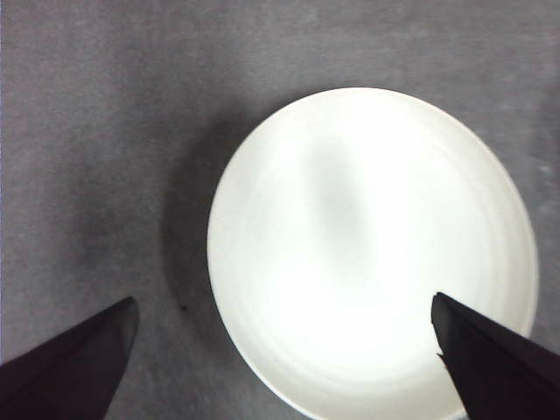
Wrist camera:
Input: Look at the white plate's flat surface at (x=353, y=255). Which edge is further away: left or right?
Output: The right edge.
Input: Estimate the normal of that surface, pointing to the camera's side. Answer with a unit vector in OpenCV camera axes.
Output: x=0.13, y=-0.23, z=-0.96
